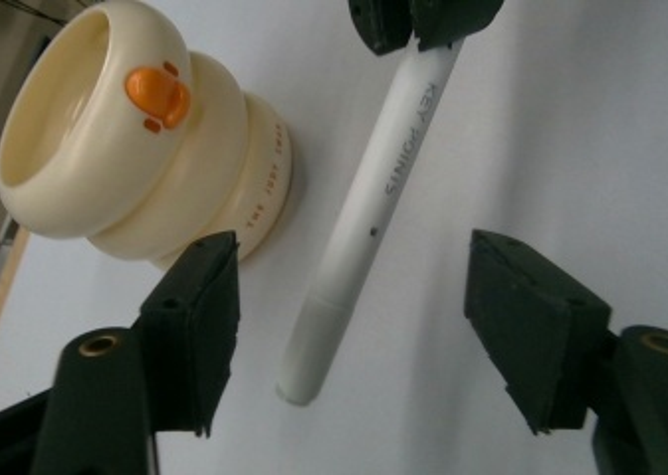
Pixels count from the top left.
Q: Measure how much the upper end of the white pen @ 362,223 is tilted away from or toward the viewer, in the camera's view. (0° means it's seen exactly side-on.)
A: 5° away
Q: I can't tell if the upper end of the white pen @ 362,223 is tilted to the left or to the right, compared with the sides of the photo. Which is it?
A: Right
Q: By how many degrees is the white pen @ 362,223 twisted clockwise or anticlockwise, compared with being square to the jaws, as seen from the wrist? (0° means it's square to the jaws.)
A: 23° clockwise
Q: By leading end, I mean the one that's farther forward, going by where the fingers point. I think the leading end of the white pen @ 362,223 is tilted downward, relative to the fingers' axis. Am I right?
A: No
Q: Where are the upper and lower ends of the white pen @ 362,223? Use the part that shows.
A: 438,32 and 290,401
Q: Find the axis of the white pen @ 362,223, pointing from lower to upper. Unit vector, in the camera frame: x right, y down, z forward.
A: [0.37, -0.93, 0.01]
